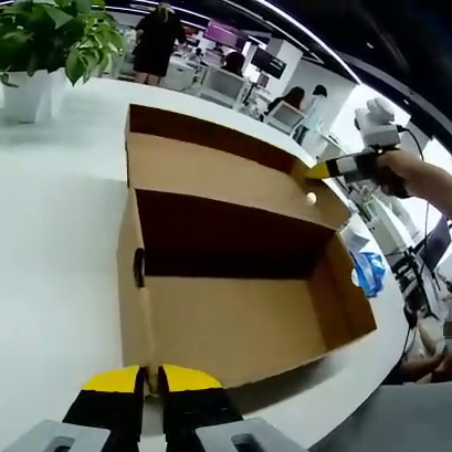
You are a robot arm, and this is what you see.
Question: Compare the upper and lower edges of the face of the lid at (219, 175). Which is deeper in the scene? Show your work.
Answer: Normal (right, down, forward): (0.45, -0.65, -0.61)
Result: The upper edge.

